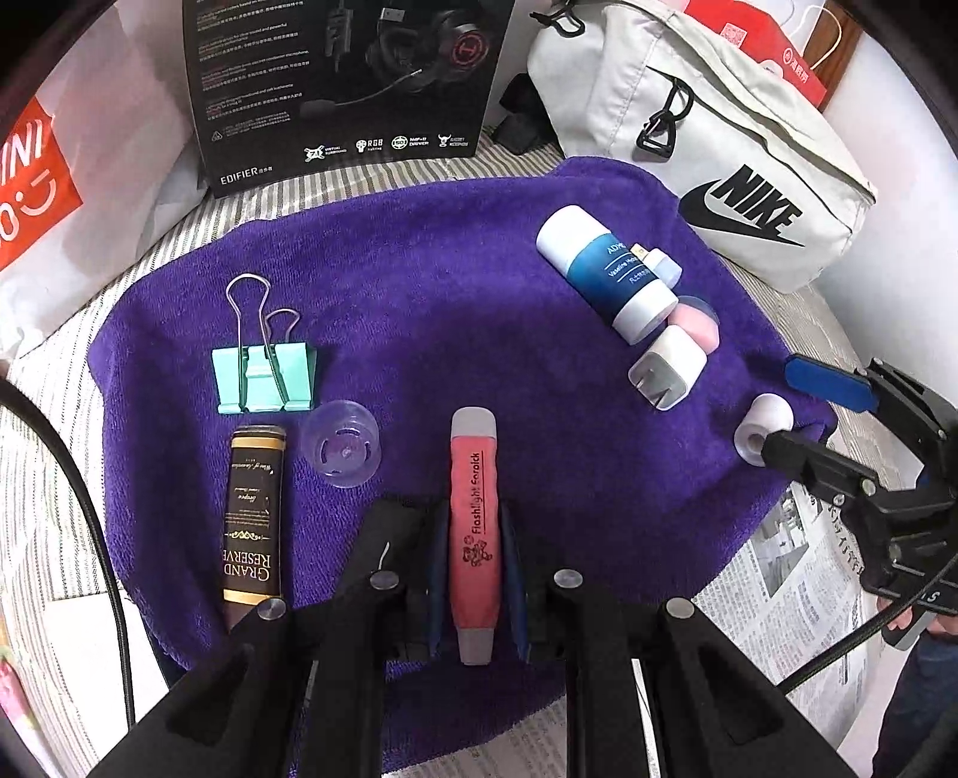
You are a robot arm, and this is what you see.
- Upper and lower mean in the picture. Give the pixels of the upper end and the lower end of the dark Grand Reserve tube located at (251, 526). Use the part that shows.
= (261, 423) and (252, 628)
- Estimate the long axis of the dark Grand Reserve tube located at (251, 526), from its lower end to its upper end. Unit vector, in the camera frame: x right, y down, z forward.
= (-0.07, -0.88, 0.46)
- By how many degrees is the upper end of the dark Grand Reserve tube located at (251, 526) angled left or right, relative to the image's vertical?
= right by 3°
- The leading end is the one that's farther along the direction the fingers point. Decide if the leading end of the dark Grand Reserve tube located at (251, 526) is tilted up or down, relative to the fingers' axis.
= up
